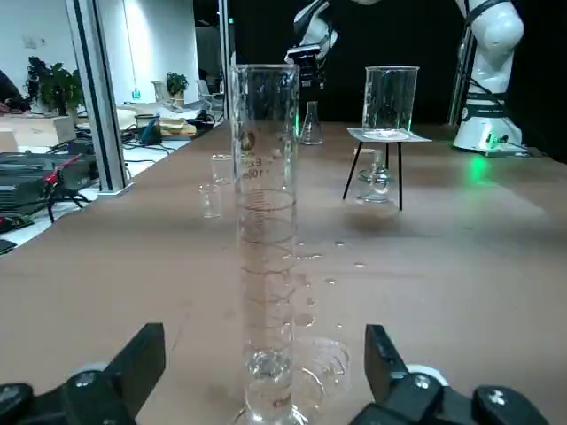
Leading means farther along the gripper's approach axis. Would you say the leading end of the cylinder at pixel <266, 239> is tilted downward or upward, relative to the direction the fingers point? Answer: Downward
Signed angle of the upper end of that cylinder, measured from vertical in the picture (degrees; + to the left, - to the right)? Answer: 1
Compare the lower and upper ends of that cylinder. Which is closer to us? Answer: The upper end
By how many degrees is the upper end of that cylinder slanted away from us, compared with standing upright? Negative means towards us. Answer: 0
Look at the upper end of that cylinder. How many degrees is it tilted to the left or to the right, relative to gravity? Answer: 0 degrees
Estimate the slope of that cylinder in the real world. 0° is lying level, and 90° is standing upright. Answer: 90 degrees
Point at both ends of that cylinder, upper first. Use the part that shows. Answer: <263, 65> and <269, 424>
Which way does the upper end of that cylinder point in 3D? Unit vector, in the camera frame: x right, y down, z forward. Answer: [0.01, -0.93, -0.38]
